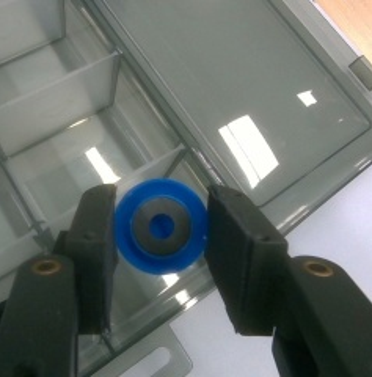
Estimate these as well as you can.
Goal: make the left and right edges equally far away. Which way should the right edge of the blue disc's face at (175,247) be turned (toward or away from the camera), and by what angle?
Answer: Turn it toward the camera by 7 degrees
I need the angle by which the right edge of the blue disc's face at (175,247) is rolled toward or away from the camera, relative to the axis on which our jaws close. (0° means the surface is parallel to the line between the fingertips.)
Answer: Toward the camera by 1 degree
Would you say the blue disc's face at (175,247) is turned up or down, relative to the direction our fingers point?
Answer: Up
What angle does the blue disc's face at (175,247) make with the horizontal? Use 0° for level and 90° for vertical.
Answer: 21 degrees
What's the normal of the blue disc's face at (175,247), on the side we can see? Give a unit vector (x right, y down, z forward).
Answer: [0.15, 0.06, -0.99]
